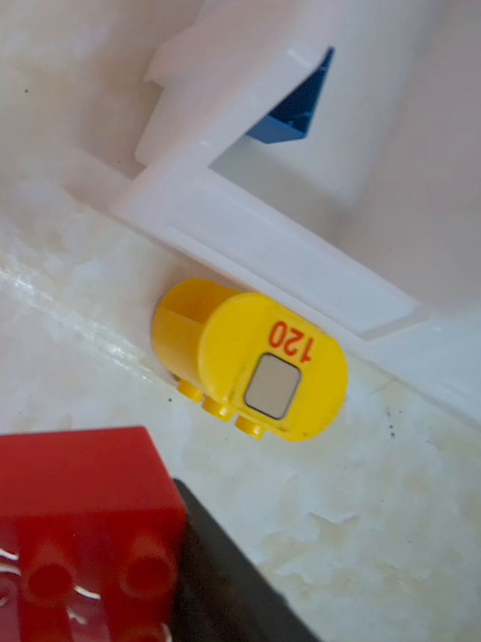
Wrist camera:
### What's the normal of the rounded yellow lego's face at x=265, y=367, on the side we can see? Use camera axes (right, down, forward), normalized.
x=0.61, y=0.21, z=-0.77

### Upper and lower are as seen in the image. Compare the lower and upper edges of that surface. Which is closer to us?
the upper edge

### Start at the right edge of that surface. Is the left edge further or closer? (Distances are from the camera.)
closer

